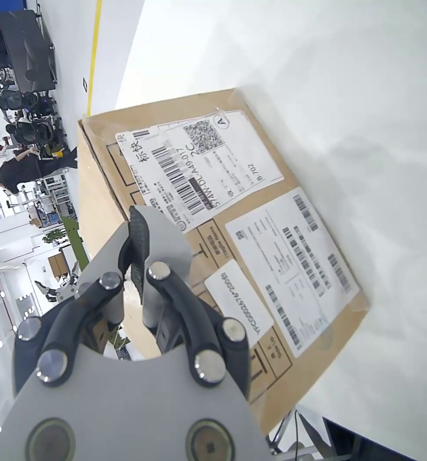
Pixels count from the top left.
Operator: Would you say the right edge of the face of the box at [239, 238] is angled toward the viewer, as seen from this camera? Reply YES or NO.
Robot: NO
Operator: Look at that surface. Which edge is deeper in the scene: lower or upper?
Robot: the upper edge
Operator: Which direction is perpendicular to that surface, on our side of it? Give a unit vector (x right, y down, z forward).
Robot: x=0.53, y=-0.24, z=-0.81
